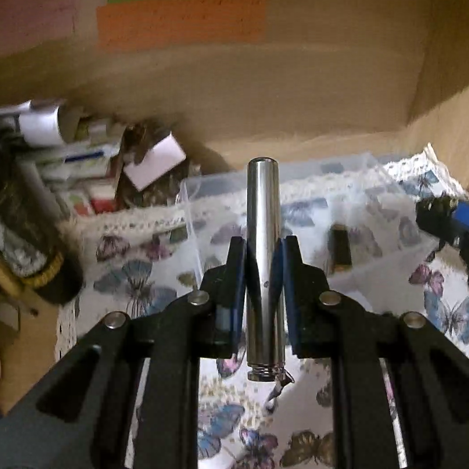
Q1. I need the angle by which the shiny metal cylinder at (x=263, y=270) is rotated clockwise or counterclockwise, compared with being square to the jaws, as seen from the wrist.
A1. 0°

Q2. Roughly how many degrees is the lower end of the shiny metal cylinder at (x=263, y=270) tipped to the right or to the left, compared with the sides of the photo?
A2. 0°

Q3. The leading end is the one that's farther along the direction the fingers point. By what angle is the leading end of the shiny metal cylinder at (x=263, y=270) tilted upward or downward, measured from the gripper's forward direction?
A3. Up by 49°

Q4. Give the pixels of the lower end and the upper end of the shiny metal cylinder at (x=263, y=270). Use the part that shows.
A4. (x=263, y=381) and (x=263, y=157)

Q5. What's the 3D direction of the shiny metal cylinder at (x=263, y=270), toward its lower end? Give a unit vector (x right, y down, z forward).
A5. x=-0.03, y=0.97, z=-0.24

